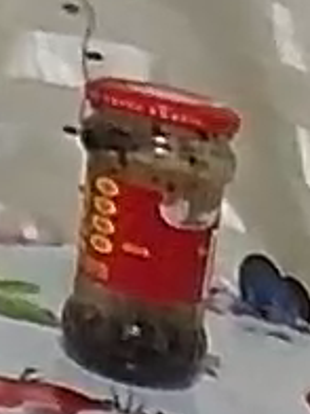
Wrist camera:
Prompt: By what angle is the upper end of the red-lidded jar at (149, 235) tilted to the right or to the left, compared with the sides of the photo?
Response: To the right by 6 degrees.

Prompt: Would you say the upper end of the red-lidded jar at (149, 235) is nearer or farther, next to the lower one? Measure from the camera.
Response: Nearer.

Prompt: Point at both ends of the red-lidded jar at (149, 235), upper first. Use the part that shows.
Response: (162, 86) and (130, 384)

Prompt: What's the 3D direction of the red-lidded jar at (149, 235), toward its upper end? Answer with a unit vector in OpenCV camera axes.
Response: [0.16, -0.96, -0.21]

